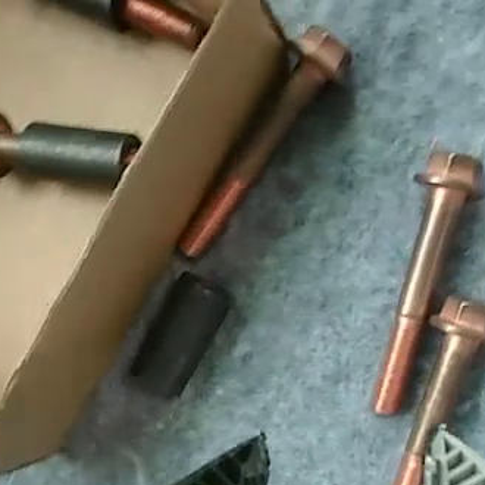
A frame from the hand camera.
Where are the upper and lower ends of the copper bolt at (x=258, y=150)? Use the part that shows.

(x=336, y=37) and (x=185, y=255)

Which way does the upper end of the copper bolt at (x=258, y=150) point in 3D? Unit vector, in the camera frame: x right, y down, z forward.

[0.58, -0.79, -0.19]

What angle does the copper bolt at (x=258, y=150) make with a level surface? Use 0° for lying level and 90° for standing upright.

5 deg.

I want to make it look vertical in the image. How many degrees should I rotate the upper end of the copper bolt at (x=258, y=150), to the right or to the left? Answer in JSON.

{"turn": "left", "degrees": 35}

